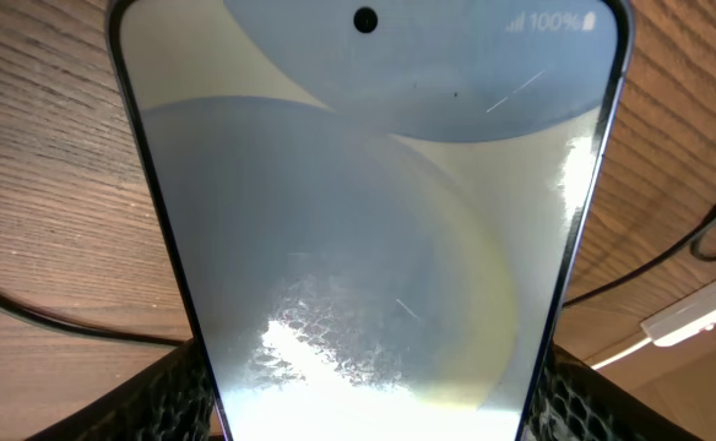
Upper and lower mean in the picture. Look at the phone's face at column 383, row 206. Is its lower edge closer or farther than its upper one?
Farther

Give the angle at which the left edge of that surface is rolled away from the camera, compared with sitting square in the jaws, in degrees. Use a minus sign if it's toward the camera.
1

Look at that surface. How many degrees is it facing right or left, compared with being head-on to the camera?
Left by 1 degree

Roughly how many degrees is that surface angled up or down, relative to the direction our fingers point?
0 degrees

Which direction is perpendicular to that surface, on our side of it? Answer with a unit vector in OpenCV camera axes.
x=-0.08, y=0.44, z=-0.89

